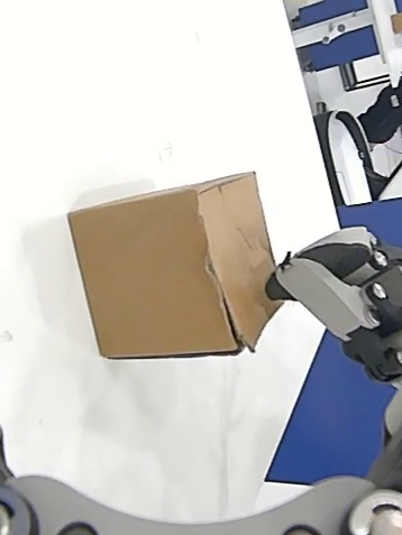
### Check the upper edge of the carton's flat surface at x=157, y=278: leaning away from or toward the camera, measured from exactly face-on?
Toward the camera.

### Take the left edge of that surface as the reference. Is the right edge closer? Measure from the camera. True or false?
True.

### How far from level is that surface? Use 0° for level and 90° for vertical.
86 degrees.

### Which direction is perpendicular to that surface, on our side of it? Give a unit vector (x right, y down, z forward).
x=-0.37, y=0.27, z=-0.89

